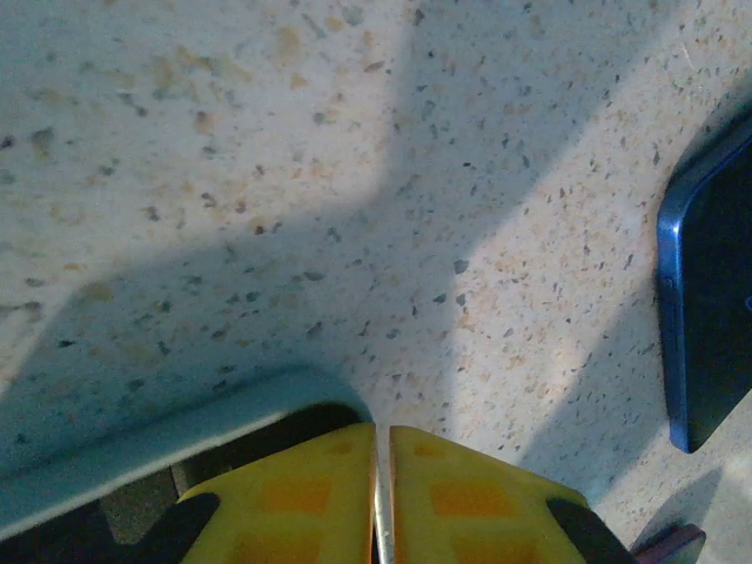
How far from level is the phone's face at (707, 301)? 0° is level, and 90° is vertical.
2°
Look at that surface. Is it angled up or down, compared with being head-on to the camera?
down
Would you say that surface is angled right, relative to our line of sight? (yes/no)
yes
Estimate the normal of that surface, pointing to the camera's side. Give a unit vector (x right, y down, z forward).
(0.49, 0.33, -0.81)
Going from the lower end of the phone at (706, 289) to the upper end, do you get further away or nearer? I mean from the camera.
nearer
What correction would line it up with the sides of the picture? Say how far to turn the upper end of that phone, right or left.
turn it 1° left
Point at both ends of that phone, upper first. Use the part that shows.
(709, 124) and (703, 455)
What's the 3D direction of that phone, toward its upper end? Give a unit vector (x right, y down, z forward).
(-0.38, -0.75, -0.54)
